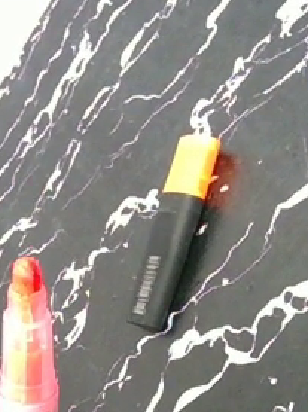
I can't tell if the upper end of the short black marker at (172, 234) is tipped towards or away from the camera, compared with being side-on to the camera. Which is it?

Away from the camera

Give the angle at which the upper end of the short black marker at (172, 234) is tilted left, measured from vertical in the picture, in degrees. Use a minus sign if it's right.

-18

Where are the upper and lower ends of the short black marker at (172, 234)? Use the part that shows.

(204, 134) and (142, 327)

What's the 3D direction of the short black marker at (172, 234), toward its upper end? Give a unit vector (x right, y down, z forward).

x=0.29, y=-0.93, z=0.20

